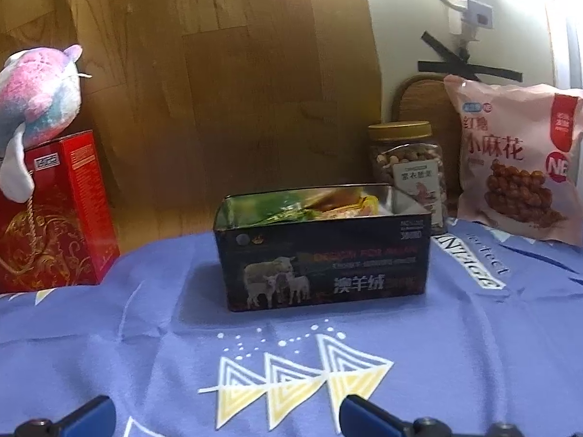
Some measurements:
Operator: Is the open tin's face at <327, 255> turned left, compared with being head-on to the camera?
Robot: no
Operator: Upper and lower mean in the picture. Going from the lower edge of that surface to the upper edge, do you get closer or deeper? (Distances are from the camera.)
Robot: closer
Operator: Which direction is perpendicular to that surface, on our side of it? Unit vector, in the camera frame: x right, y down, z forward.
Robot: [0.10, 0.31, -0.95]
